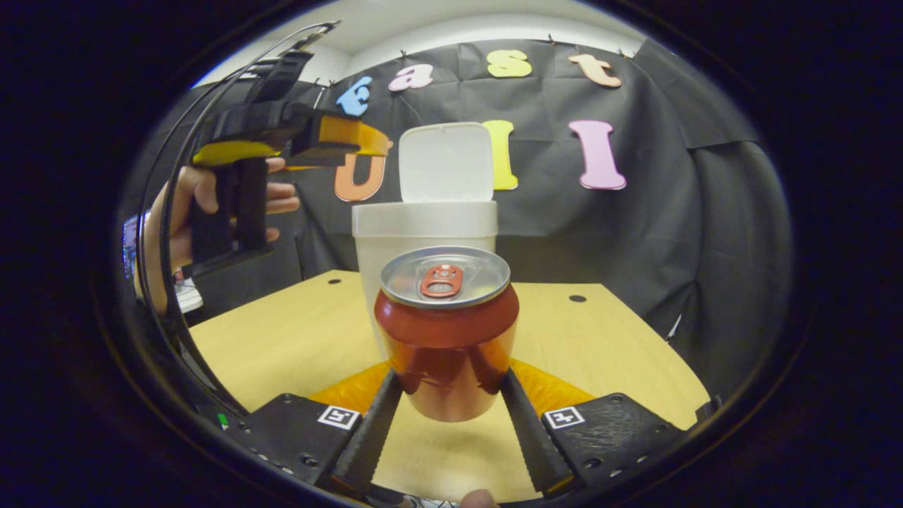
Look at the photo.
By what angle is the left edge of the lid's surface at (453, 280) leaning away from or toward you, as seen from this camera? 4° away from me
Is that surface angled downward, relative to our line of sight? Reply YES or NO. NO
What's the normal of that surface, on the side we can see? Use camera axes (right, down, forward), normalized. [-0.04, -0.88, -0.48]
